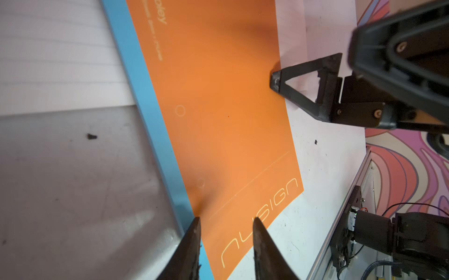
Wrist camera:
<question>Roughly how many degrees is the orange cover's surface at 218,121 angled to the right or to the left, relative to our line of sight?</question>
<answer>To the right by 37°.</answer>
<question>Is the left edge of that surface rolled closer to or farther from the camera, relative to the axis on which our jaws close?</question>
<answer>Closer to the camera.</answer>
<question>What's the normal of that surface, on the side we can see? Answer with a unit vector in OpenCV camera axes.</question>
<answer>x=0.64, y=0.05, z=-0.77</answer>
